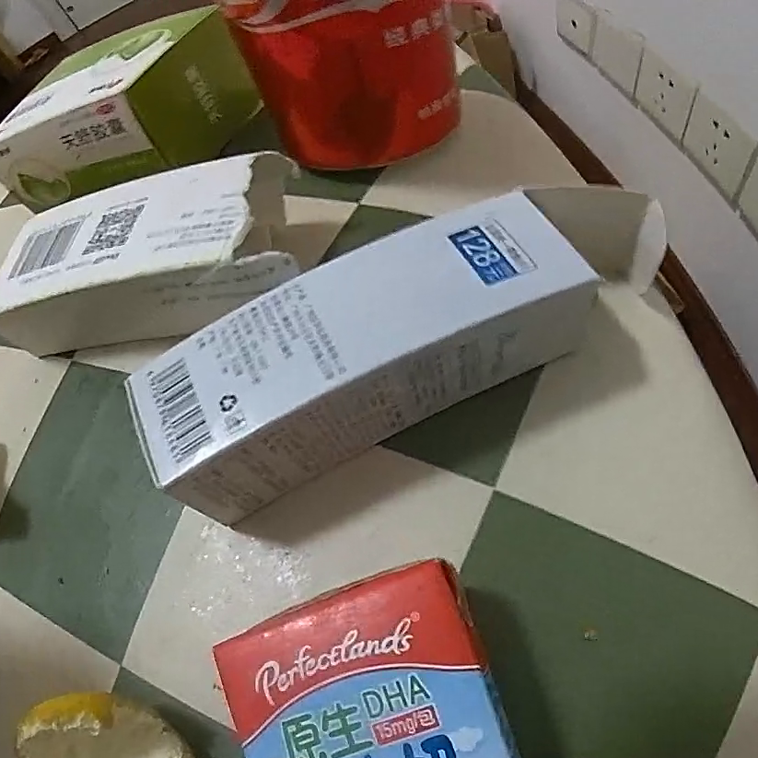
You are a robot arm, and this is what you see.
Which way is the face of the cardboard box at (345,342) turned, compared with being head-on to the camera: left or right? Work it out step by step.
Normal (right, down, forward): x=-0.15, y=-0.45, z=-0.88
Result: left
